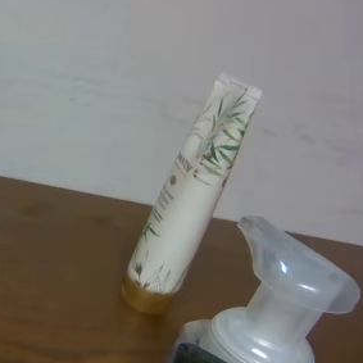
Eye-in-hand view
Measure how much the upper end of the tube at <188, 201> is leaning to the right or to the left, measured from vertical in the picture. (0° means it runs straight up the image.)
25° right.
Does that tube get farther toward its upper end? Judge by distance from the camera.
No.
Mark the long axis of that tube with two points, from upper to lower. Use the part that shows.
<246, 78> and <137, 310>
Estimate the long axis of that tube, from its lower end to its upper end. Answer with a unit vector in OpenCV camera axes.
(0.35, -0.91, -0.23)
